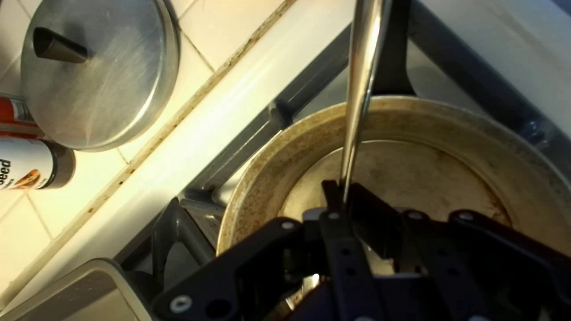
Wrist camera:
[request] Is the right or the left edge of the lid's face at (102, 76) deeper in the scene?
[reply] left
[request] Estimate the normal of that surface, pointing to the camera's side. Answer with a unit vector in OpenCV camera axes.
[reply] [-0.29, 0.01, -0.96]
